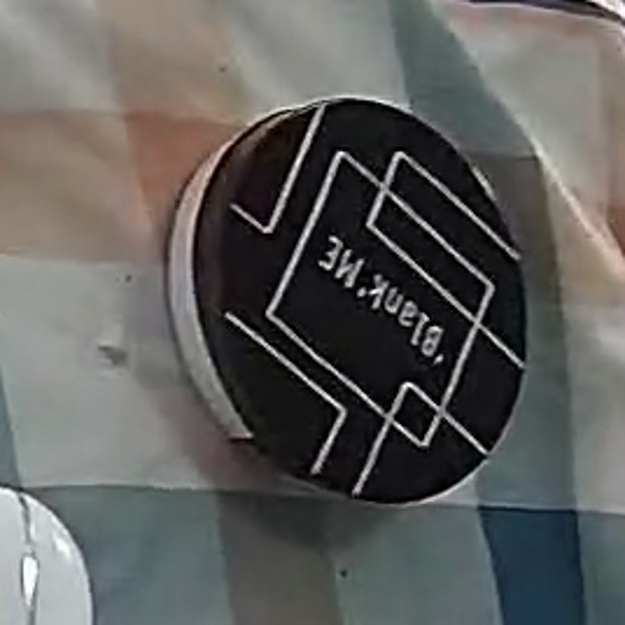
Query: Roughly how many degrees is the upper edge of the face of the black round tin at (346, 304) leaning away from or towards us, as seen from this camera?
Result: Away by 2°.
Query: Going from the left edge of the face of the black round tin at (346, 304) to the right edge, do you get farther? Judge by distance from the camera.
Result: Yes.
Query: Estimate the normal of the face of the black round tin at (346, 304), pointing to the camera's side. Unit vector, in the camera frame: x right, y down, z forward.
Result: x=0.48, y=-0.03, z=-0.88
